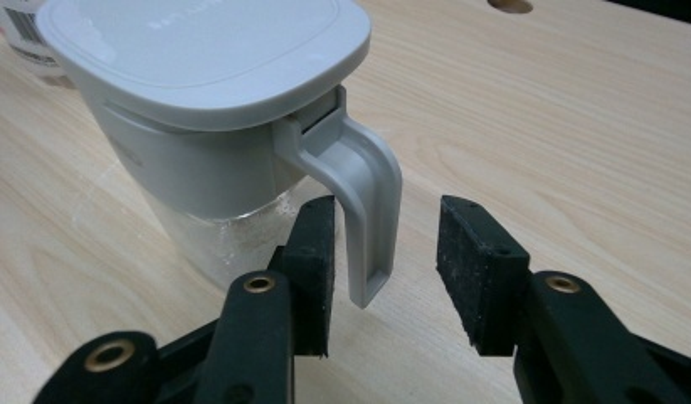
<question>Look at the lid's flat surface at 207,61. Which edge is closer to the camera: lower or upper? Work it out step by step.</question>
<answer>Normal (right, down, forward): (0.05, -0.60, -0.80)
Result: Lower</answer>
